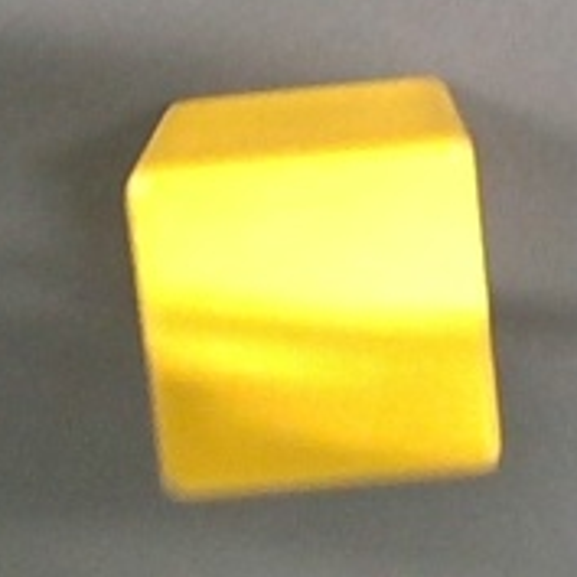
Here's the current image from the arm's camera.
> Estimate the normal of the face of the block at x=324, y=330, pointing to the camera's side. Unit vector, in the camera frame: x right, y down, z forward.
[-0.01, 0.31, -0.95]
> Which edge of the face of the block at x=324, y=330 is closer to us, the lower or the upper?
upper
